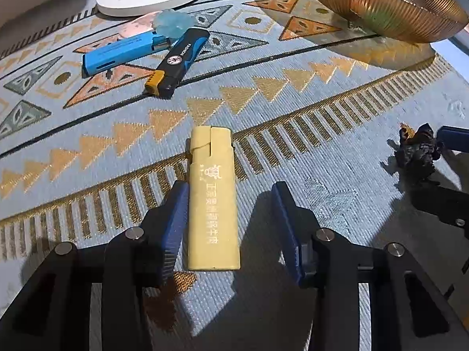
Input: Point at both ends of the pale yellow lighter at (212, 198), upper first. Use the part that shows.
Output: (211, 125) and (214, 270)
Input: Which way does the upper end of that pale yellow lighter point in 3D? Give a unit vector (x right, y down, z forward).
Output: (-0.05, -0.93, 0.38)
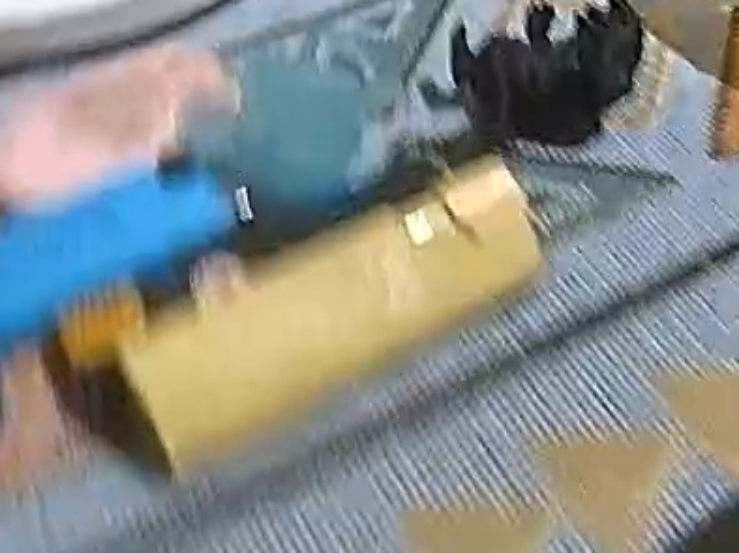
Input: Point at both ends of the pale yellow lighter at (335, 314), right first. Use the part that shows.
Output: (528, 201) and (142, 427)
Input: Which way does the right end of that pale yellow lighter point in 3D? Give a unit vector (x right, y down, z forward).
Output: (0.81, -0.47, 0.34)
